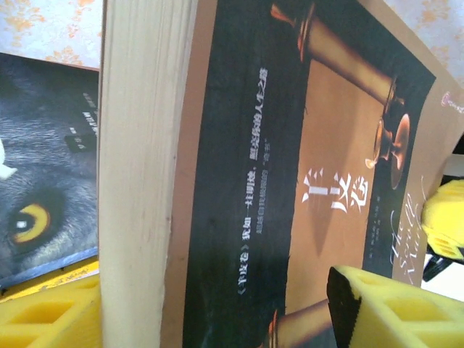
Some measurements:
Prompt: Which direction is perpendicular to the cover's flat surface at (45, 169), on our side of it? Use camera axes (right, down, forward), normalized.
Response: x=0.60, y=-0.60, z=-0.54

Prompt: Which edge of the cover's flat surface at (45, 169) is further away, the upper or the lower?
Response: upper

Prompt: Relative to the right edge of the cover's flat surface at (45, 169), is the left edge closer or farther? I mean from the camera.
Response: closer

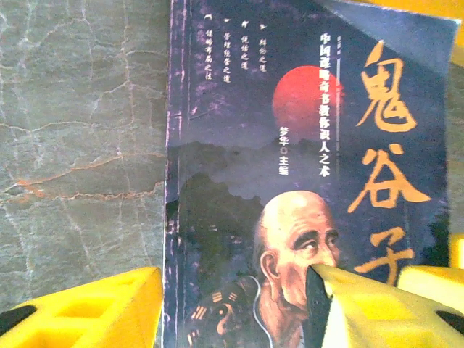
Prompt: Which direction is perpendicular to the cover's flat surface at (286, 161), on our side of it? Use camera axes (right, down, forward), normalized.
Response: x=0.30, y=-0.03, z=-0.95

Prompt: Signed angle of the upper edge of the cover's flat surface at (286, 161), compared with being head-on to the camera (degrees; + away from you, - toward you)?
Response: 5

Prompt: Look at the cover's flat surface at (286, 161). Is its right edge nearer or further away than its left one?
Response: further away

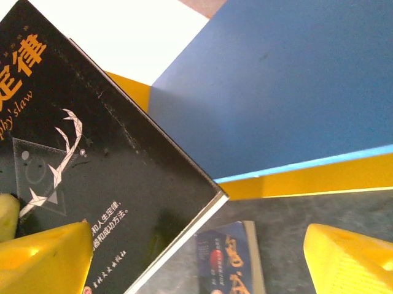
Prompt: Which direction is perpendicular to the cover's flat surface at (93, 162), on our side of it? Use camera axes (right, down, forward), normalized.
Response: x=-0.34, y=-0.12, z=-0.93

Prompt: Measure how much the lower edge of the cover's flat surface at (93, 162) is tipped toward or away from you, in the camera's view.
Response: 5 deg toward

